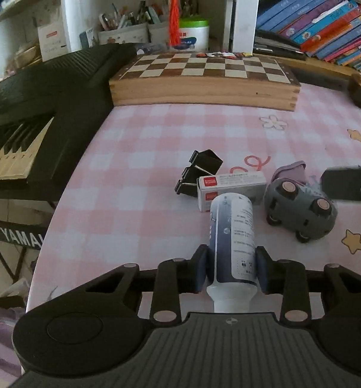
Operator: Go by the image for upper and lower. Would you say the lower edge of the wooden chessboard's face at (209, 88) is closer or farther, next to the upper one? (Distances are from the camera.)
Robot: farther
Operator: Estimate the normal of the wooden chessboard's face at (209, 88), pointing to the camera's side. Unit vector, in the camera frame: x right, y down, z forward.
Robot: (-0.13, 0.70, -0.70)
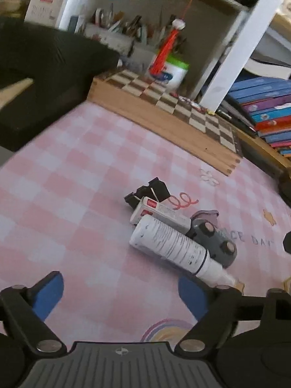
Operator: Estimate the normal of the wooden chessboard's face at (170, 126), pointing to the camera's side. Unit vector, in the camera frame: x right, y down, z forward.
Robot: (-0.18, 0.52, -0.84)
